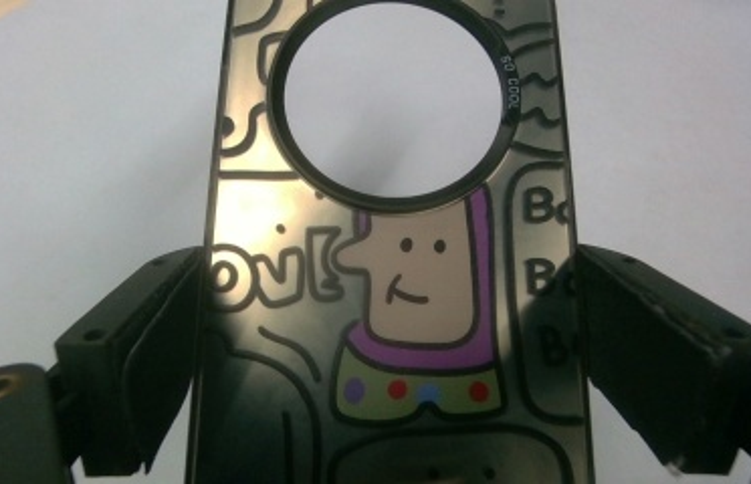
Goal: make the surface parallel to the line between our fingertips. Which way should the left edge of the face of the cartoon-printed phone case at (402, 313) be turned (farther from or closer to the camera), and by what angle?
0°
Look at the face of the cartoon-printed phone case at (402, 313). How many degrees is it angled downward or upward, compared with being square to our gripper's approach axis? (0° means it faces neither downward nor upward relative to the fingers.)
29° up
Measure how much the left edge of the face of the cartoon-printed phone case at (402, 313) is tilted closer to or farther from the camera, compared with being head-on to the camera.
7° closer
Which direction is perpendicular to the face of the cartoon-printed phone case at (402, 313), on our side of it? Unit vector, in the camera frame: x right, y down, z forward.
(0.07, -0.19, -0.98)
